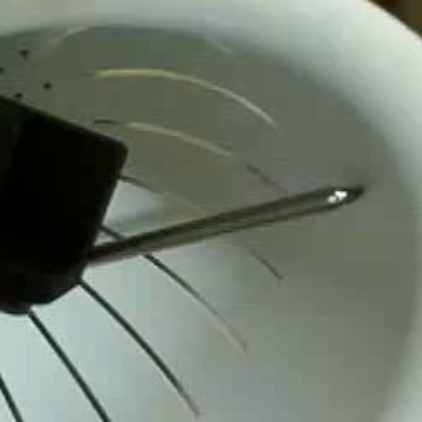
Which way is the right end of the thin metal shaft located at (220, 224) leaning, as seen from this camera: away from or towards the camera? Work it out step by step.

Ends: right (362, 190); left (85, 257)
Axis, left to right (right, down, forward): (0.91, -0.24, -0.35)
Result: Towards.

